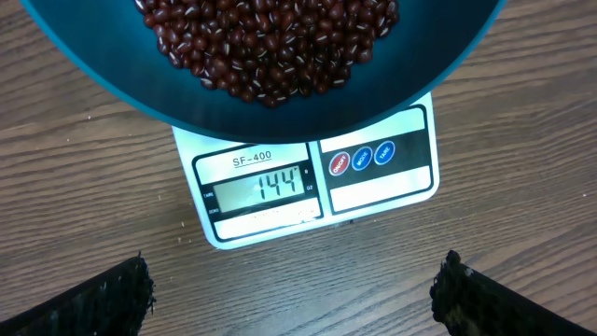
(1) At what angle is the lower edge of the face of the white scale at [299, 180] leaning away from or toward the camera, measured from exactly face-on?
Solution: 15 deg away.
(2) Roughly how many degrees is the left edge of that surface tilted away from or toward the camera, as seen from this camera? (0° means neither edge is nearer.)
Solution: 6 deg toward.
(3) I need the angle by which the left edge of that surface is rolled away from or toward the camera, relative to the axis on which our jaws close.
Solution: 6 deg toward.
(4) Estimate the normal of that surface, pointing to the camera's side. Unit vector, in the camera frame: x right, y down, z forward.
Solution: [0.10, 0.22, -0.97]
